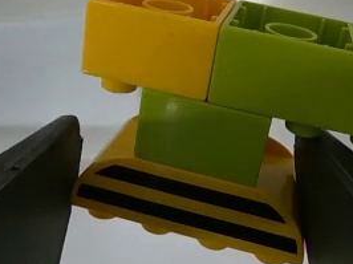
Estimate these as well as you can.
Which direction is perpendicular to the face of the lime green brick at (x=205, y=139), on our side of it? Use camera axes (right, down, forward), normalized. [-0.19, 0.36, -0.91]
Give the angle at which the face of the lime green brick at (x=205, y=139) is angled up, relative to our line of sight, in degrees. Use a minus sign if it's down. -22
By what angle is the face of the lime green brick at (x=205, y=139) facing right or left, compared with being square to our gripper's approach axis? Left by 9°
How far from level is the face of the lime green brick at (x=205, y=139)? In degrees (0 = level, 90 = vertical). 10°
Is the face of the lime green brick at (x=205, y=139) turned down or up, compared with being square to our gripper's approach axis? Up
